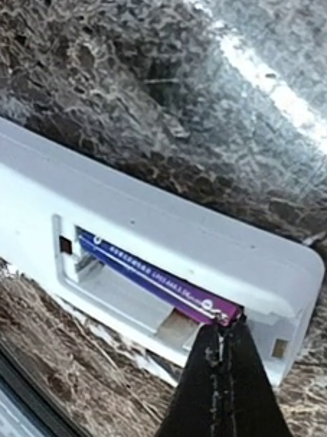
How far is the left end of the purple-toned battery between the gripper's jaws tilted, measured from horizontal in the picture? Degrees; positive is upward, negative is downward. 29
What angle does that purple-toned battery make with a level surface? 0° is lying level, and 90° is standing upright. 0 deg
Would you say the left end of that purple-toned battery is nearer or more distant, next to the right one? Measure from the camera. more distant
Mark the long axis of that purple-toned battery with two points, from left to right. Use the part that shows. column 75, row 234 and column 236, row 323
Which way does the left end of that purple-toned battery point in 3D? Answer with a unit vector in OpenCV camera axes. (-0.82, -0.41, 0.41)
